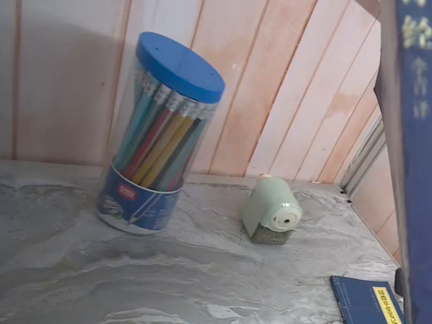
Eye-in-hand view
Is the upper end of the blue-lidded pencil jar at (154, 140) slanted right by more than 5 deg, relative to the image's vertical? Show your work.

Ends: upper (183, 45); lower (126, 231)
Result: Yes.

